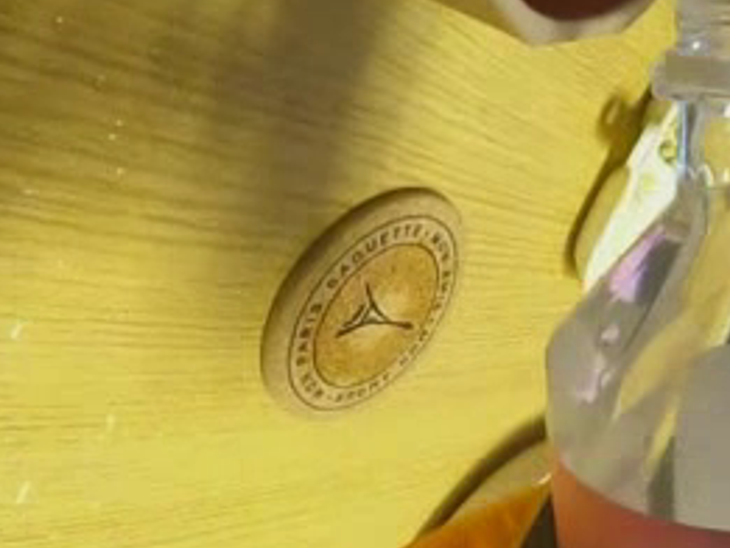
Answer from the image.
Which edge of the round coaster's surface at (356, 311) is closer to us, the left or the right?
The left edge
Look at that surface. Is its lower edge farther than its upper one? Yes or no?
Yes
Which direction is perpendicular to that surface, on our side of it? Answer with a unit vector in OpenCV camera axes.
x=0.68, y=0.41, z=-0.60
